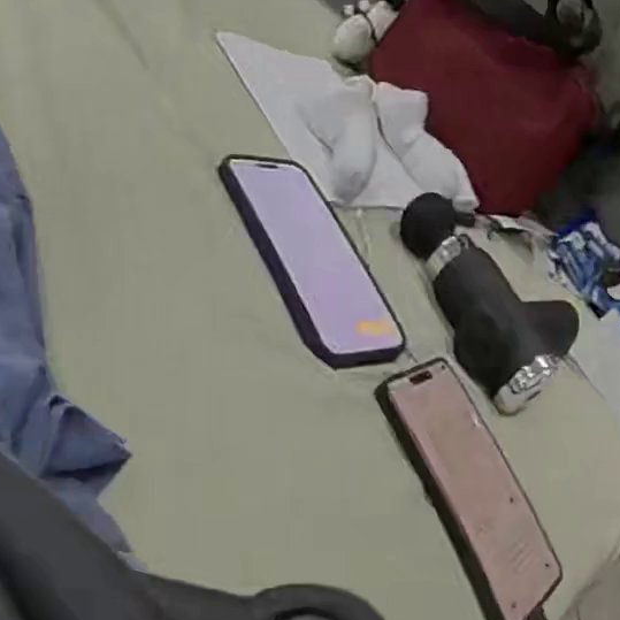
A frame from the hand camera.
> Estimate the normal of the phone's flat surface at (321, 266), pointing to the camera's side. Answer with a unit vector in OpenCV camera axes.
[0.60, -0.58, -0.55]
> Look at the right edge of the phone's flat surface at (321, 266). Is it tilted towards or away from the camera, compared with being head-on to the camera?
away from the camera
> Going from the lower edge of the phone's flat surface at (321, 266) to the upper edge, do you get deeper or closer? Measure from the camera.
deeper
